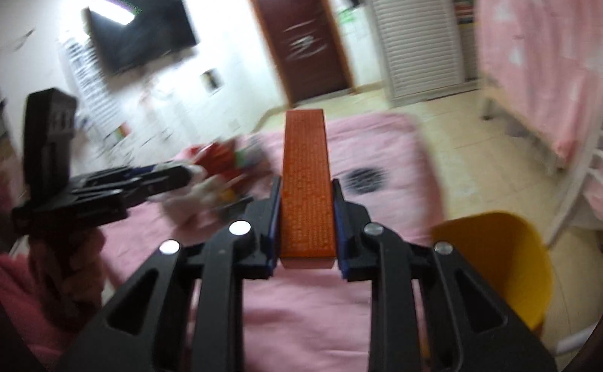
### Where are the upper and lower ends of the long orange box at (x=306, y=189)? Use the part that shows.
(x=304, y=109) and (x=307, y=268)

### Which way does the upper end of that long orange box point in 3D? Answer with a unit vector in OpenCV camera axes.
[-0.01, -0.86, 0.51]

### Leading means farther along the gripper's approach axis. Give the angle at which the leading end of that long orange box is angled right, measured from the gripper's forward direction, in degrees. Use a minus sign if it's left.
-1

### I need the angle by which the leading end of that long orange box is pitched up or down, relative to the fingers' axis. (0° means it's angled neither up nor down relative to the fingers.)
31° up

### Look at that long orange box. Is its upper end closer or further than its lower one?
further

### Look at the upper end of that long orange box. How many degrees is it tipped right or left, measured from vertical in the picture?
1° left

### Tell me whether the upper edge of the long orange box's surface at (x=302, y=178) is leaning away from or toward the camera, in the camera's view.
away

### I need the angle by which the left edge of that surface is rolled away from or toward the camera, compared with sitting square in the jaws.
2° away

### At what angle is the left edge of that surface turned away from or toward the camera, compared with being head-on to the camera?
3° away

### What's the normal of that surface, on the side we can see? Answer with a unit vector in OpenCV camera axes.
[-0.05, -0.50, -0.87]

